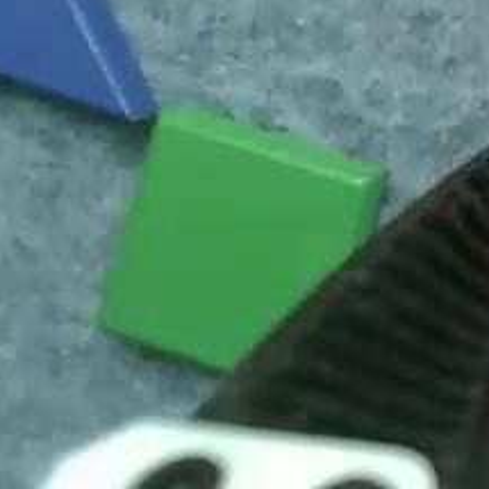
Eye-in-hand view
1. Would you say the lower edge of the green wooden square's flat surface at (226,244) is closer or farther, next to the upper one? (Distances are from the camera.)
farther
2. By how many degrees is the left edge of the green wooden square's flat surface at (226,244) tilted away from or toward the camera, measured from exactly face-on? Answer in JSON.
{"direction": "away", "degrees": 25}
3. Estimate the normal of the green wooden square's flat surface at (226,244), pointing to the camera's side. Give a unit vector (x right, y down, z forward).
[-0.39, 0.24, -0.89]
